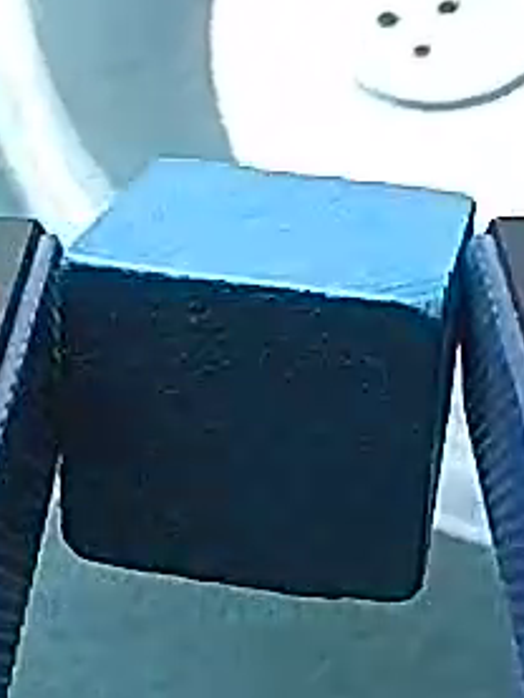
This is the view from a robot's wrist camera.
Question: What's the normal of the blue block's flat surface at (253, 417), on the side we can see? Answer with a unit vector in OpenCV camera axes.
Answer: x=-0.16, y=0.53, z=-0.83

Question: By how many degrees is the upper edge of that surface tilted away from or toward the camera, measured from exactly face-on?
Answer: 35 degrees toward the camera

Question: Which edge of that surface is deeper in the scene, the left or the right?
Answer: the left edge

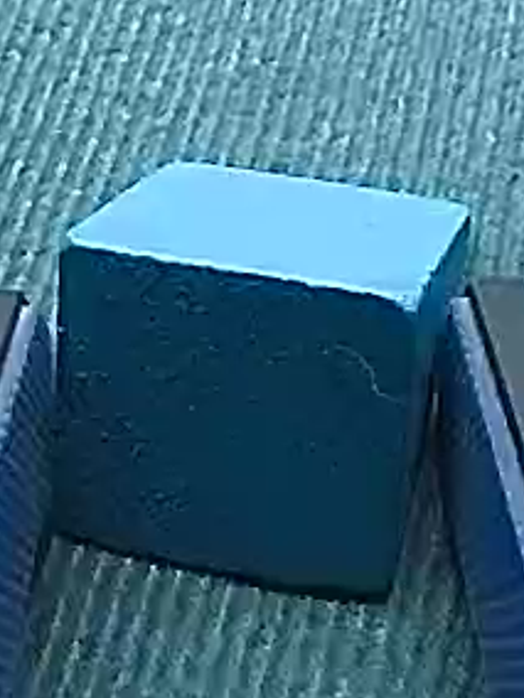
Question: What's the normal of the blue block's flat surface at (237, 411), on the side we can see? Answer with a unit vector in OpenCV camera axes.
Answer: x=-0.26, y=0.38, z=-0.89

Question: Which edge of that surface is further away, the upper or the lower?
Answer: the lower edge

